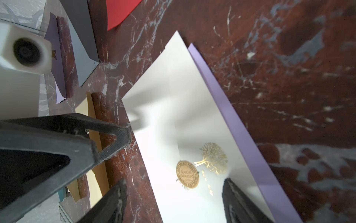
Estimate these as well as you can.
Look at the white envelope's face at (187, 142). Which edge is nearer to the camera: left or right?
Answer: The right edge
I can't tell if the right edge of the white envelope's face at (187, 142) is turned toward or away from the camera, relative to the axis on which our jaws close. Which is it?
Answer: Toward the camera
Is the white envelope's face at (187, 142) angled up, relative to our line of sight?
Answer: No
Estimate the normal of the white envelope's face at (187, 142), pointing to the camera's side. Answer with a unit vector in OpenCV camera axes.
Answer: [-0.60, 0.08, -0.80]
